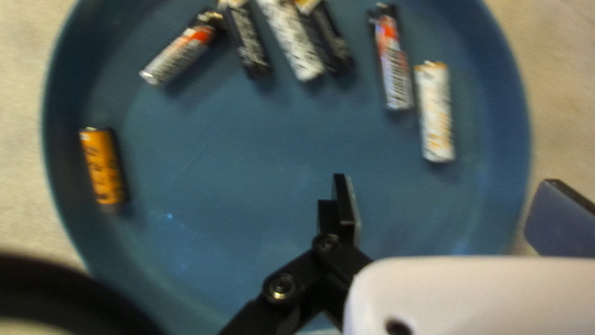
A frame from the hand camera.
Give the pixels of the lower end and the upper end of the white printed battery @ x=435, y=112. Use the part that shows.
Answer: x=439, y=162 and x=430, y=60
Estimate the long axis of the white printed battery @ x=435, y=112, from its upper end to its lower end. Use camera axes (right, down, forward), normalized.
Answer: [0.19, 0.95, 0.25]
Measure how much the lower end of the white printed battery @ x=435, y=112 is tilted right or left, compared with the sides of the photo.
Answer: right by 5°
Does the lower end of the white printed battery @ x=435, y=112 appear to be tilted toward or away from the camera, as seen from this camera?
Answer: away from the camera
